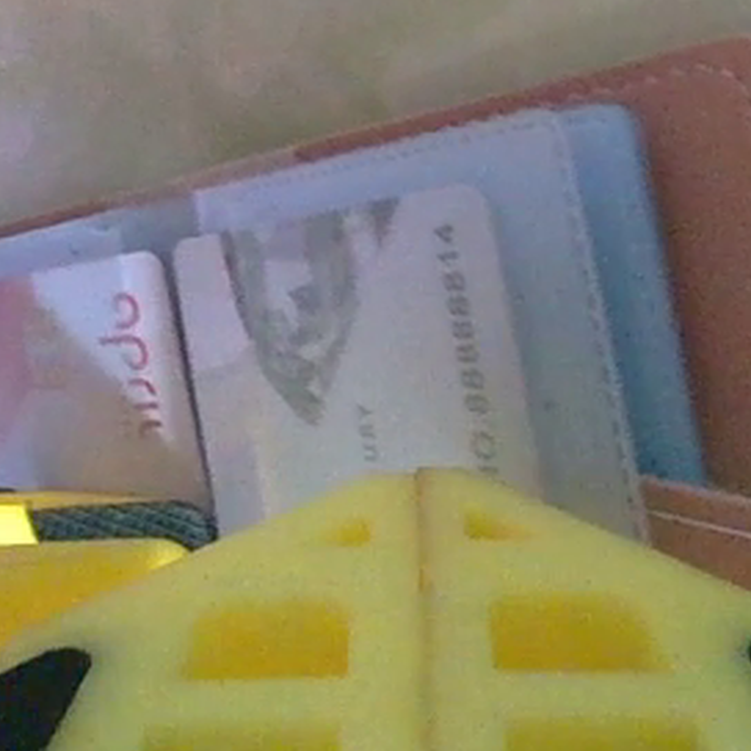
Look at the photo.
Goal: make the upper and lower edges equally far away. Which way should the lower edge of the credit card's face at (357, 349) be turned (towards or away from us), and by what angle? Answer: Turn it towards us by 11 degrees
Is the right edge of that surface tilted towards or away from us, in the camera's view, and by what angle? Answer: Towards us by 45 degrees
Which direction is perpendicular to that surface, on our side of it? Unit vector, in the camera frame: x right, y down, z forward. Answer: x=-0.69, y=0.15, z=-0.71
